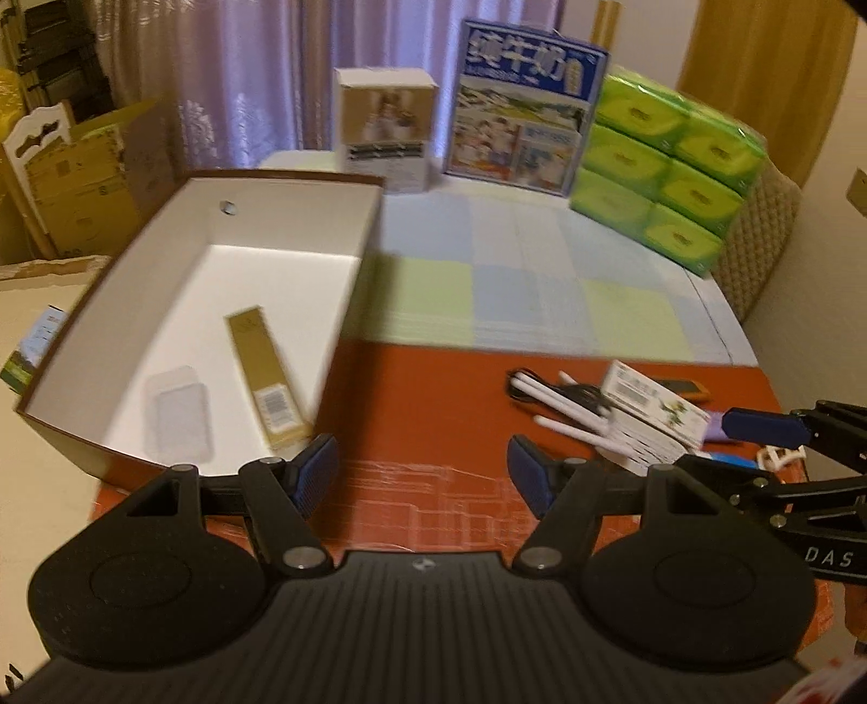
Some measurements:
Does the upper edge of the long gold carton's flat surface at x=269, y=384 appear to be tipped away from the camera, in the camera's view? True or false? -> true
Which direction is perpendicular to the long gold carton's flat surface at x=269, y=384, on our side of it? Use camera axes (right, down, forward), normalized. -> x=0.09, y=-0.61, z=-0.79
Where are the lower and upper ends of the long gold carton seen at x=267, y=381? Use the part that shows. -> x=294, y=451 and x=243, y=310
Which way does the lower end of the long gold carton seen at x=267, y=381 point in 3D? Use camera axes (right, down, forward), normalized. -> x=0.50, y=0.71, z=-0.49
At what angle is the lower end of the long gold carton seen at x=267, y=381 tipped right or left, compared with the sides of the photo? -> 20° right
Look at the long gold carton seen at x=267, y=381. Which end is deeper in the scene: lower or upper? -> the upper end
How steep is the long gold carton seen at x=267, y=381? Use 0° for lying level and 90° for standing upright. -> 1°
